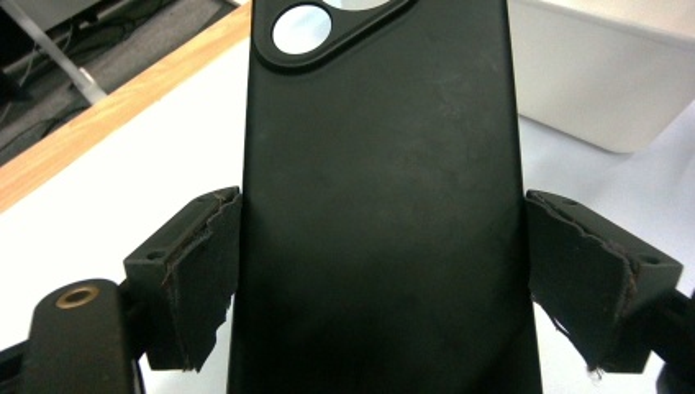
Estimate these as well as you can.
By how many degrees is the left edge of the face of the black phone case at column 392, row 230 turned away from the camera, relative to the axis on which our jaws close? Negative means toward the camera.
4
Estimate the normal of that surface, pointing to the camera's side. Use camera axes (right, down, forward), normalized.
x=-0.08, y=-0.13, z=-0.99
